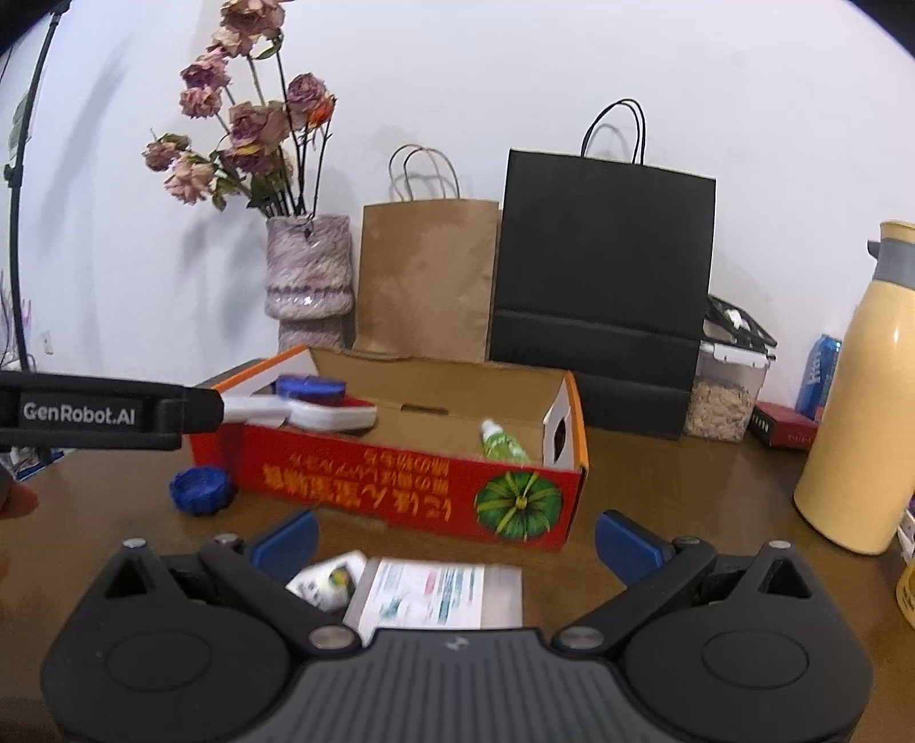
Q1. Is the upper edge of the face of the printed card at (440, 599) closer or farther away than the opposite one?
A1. farther away

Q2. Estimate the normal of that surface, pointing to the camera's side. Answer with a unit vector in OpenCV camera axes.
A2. [0.01, -0.96, -0.29]

